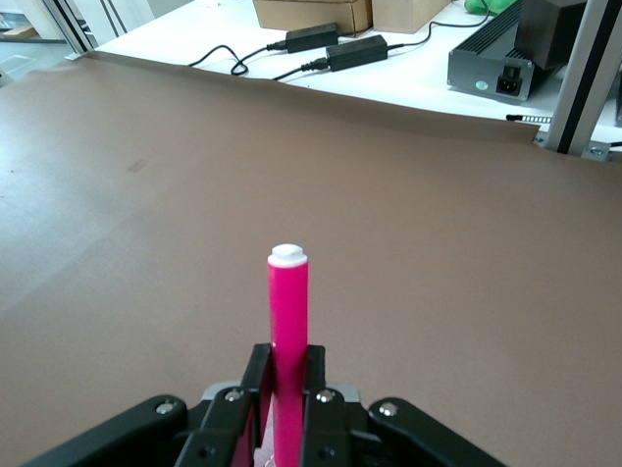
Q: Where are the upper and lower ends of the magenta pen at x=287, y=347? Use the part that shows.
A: x=287, y=244 and x=288, y=466
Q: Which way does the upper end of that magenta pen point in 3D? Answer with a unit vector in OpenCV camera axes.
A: x=0.01, y=-0.98, z=-0.21
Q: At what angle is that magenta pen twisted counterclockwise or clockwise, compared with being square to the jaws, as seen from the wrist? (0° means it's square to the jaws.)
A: CW by 1 degree
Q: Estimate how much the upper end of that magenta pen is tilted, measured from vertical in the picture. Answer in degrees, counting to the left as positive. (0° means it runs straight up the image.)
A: 0
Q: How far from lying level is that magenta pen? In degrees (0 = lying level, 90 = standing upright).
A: 54 degrees
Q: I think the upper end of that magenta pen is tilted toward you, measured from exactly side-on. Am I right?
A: yes
